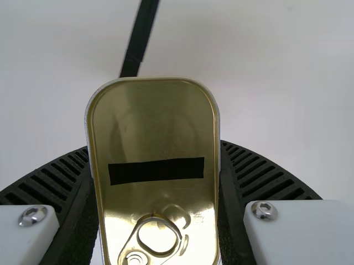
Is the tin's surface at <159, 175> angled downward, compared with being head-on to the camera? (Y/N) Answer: Y
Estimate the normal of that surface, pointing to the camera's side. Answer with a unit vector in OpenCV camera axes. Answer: (0.07, 0.09, -0.99)
